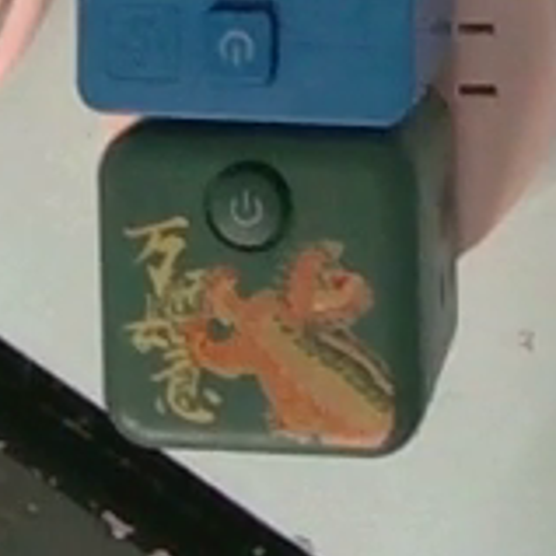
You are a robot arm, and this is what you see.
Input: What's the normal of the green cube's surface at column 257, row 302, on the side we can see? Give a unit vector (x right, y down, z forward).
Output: [-0.23, 0.27, -0.93]
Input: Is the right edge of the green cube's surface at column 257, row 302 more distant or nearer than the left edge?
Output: nearer
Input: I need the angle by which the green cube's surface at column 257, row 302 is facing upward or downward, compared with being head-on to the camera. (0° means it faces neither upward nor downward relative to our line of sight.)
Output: 17 degrees down
